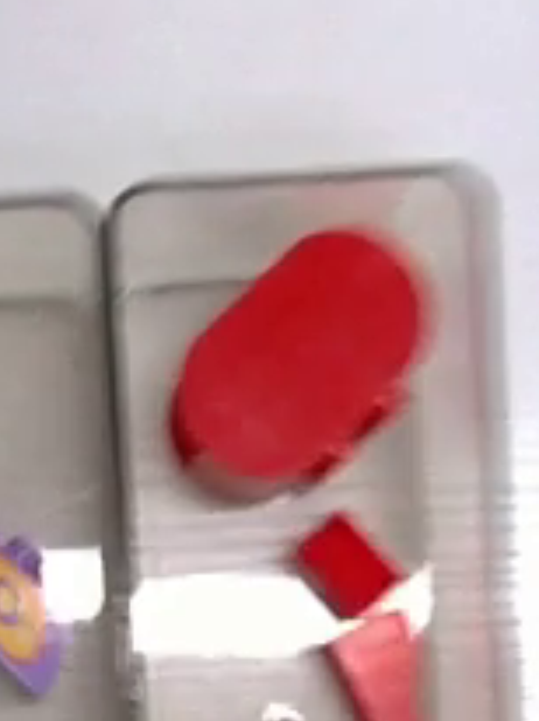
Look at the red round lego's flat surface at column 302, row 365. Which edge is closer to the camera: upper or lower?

the lower edge

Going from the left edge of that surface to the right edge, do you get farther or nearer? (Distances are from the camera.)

farther

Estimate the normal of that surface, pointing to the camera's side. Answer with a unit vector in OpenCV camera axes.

x=0.13, y=-0.21, z=-0.97

